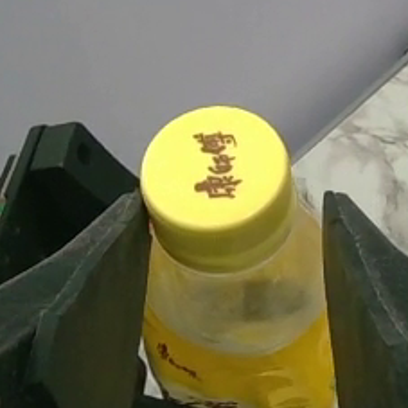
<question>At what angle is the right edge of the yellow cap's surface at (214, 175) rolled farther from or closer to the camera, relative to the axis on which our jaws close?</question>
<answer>closer by 3°</answer>
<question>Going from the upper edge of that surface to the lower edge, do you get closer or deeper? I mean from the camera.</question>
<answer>closer</answer>
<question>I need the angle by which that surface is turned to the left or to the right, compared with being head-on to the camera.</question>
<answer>left by 9°</answer>
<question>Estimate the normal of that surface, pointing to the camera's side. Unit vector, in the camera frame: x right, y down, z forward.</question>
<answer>(-0.15, -0.48, -0.86)</answer>
